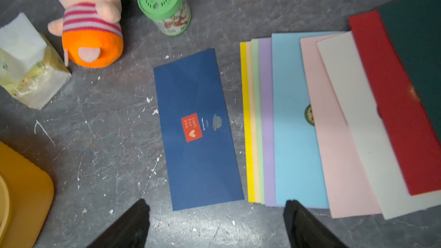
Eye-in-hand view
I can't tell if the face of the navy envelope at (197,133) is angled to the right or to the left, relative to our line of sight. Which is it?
to the left
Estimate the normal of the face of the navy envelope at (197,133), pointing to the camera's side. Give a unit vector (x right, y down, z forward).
[-0.16, -0.06, -0.98]
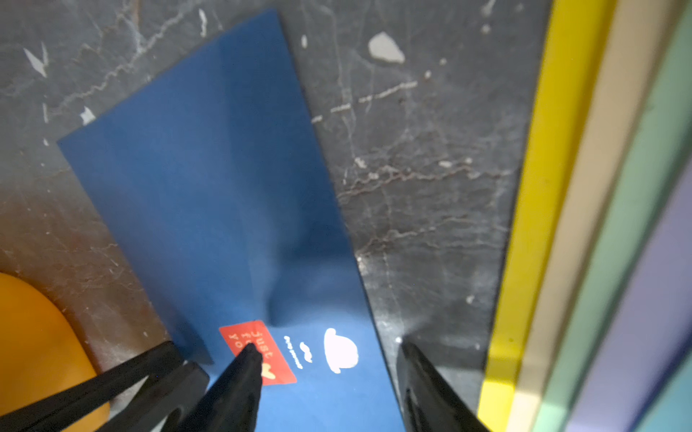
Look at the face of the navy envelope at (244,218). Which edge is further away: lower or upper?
the lower edge
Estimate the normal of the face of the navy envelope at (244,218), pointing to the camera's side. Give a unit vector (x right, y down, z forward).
[-0.21, 0.39, -0.90]
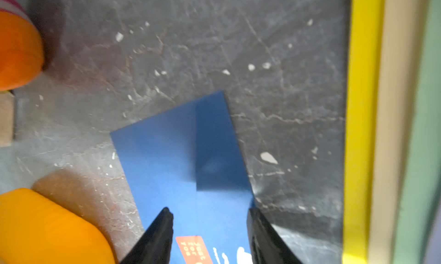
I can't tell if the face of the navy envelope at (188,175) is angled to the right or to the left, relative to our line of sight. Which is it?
to the left
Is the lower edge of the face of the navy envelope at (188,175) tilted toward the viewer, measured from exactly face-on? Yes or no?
no
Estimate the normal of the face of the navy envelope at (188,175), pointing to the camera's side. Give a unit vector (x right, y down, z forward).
[-0.35, 0.28, -0.90]
